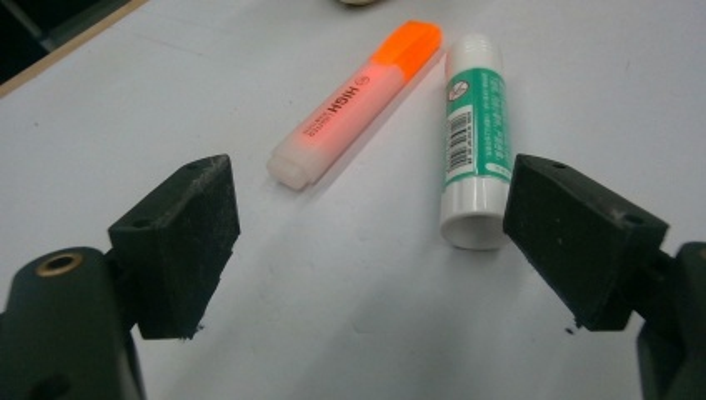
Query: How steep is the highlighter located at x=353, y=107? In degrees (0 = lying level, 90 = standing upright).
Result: 0°
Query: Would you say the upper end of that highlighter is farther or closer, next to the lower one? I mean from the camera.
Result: farther
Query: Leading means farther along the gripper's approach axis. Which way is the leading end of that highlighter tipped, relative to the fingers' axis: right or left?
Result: right
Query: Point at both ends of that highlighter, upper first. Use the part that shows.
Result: x=434, y=24 and x=279, y=182
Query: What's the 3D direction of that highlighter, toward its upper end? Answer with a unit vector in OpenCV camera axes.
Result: [0.61, -0.71, 0.35]
